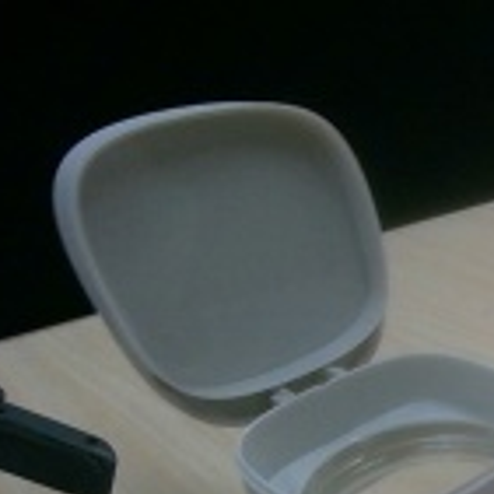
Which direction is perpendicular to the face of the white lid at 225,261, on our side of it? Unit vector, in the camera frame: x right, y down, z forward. [0.50, 0.16, -0.85]
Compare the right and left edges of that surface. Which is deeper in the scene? the right edge
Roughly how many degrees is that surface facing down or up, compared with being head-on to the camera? down by 11 degrees
